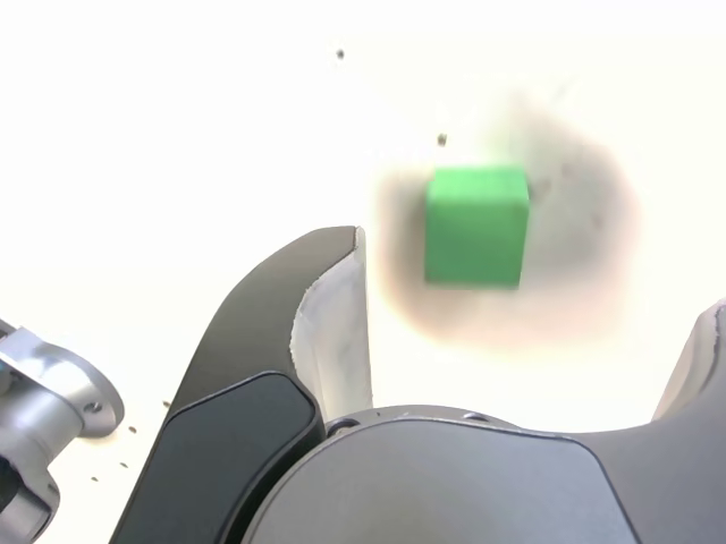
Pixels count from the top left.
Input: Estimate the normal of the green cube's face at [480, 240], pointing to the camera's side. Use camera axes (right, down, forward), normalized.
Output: (-0.21, 0.51, -0.84)
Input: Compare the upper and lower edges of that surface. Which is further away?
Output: The lower edge
